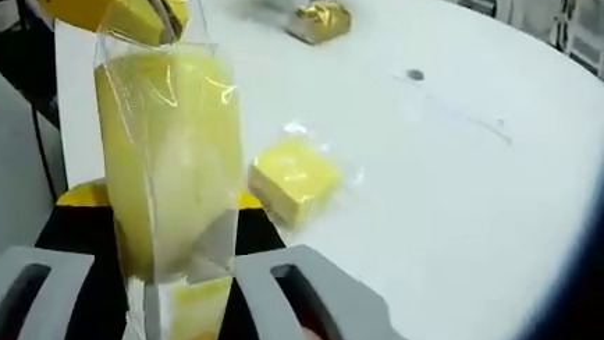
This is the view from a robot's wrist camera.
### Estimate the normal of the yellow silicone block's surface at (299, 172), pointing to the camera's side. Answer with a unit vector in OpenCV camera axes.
[0.11, -0.66, -0.74]

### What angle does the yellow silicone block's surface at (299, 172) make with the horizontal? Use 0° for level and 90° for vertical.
1°

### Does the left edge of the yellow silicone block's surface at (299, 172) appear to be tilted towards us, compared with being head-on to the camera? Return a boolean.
true

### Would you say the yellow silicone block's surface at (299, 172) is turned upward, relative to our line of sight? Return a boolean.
true

